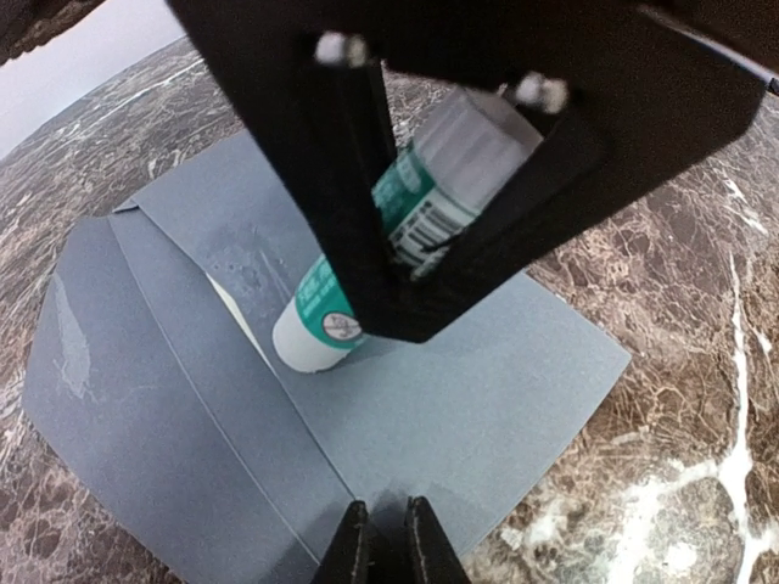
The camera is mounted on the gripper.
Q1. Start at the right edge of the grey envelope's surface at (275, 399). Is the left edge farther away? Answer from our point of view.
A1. Yes

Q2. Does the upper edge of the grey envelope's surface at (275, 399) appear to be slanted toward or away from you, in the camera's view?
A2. Away from me

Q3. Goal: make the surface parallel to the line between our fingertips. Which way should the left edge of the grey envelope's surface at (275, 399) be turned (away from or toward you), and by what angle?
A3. Turn it toward me by 4°

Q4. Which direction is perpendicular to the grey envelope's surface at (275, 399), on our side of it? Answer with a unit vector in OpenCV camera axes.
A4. [-0.08, -0.61, -0.79]

